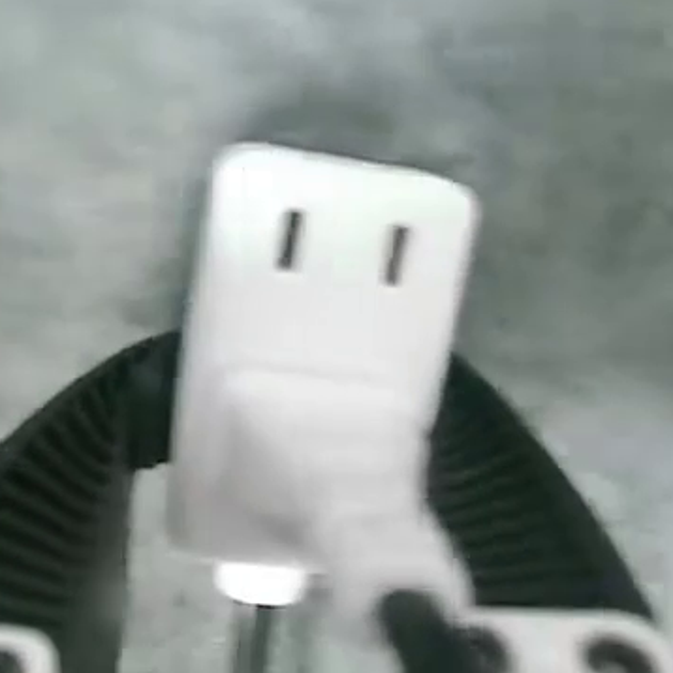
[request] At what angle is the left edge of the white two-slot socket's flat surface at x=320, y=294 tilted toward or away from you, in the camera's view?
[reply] 5° toward
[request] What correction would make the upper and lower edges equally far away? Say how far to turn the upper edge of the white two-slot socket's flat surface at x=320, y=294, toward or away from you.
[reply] turn it 14° away from me
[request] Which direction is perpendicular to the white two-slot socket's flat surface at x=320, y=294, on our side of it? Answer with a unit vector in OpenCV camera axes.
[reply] x=0.10, y=0.28, z=-0.95
